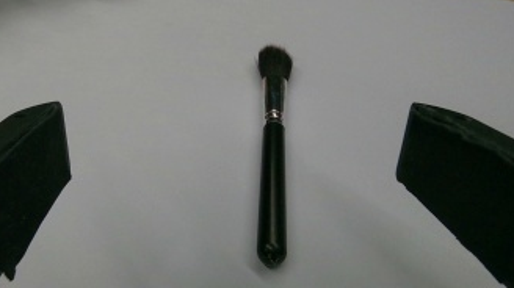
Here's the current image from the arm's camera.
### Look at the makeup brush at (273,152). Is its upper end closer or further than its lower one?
further

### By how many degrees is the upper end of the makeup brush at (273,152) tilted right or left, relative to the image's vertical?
2° right

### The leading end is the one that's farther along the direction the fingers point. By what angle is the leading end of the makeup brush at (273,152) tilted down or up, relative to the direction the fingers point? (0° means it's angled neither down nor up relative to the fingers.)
22° up

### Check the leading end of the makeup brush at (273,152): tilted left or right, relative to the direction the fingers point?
right

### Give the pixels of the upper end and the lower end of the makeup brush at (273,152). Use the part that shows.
(276,46) and (270,267)

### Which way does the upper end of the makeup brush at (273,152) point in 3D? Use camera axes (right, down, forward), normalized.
x=0.06, y=-0.72, z=0.69

